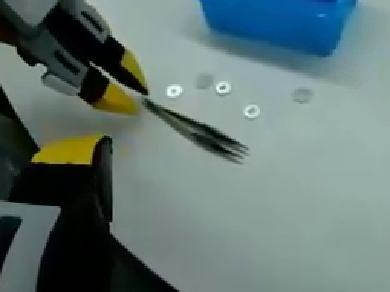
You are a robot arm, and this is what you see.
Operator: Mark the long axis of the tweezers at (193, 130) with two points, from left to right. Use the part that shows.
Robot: (142, 101) and (246, 157)
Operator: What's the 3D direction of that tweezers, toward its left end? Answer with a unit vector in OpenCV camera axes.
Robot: x=-0.74, y=-0.42, z=0.52
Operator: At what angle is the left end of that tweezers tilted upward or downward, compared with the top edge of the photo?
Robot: Up by 28 degrees.
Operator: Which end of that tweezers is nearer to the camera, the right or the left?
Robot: Right.
